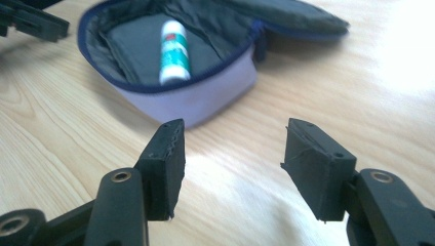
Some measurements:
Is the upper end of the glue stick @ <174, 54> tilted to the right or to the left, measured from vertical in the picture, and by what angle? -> left by 3°
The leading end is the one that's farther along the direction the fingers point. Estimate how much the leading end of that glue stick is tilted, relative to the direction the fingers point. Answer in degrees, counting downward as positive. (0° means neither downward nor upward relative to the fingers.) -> -32
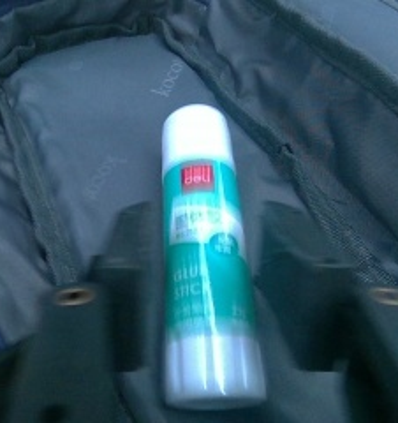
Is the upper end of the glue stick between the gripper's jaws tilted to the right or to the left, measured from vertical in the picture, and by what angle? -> left by 3°
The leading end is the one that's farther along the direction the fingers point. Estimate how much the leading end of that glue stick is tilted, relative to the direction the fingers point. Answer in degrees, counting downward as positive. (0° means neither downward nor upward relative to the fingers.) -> -40
